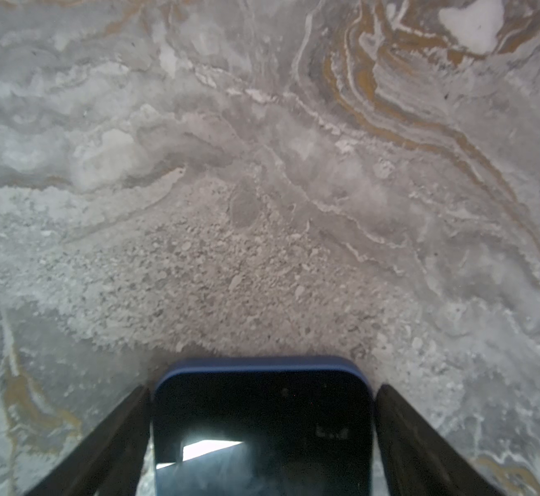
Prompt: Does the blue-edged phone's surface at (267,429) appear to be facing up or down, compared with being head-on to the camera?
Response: Down

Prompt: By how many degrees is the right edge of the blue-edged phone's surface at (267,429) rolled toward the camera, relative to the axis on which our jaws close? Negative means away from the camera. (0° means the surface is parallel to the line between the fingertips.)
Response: 1

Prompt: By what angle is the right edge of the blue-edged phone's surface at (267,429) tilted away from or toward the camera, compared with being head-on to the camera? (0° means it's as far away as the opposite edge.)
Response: Away by 1 deg

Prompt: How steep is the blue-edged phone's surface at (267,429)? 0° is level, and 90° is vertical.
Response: 1 deg

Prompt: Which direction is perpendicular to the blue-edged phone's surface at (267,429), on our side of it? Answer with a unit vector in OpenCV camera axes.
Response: x=0.03, y=0.11, z=-0.99

